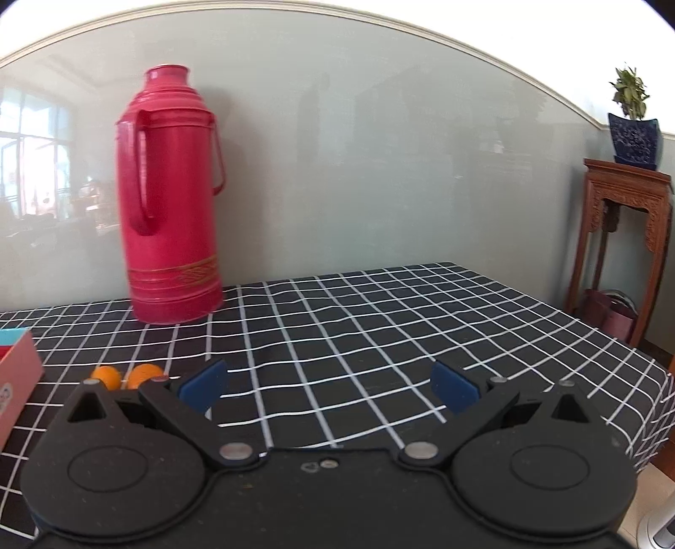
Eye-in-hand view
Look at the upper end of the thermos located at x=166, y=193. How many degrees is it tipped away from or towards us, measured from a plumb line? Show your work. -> Ends: upper x=173, y=64; lower x=178, y=323
Axis, lower to upper (right, down, forward): (0.06, -0.95, -0.31)
Up: (0.01, -0.95, -0.31)
Result: Towards us by 1°
